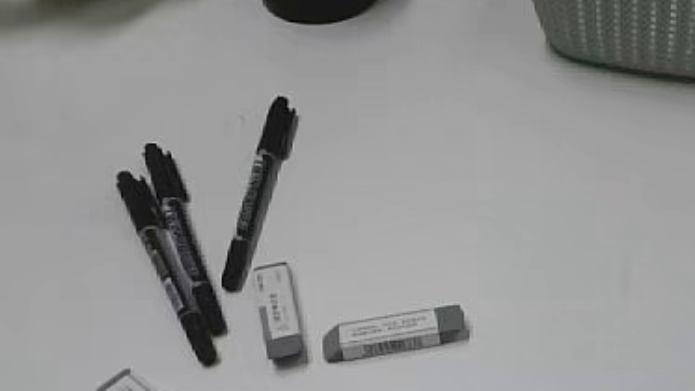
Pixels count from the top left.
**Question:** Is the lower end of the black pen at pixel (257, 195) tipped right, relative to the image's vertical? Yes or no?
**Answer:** No.

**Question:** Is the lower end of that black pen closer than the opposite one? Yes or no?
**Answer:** Yes.

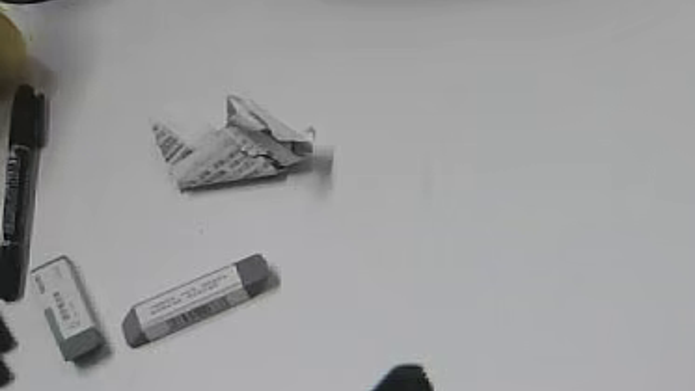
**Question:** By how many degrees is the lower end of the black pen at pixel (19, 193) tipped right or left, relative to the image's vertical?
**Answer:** 6° left.

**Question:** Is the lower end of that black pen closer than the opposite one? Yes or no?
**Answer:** Yes.

